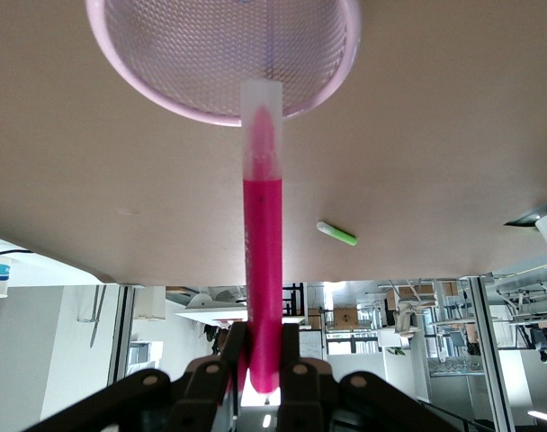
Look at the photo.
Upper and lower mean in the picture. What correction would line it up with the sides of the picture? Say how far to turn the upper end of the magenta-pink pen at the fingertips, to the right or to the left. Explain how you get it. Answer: Ends: upper (261, 79); lower (266, 393)
Result: turn it right by 1 deg
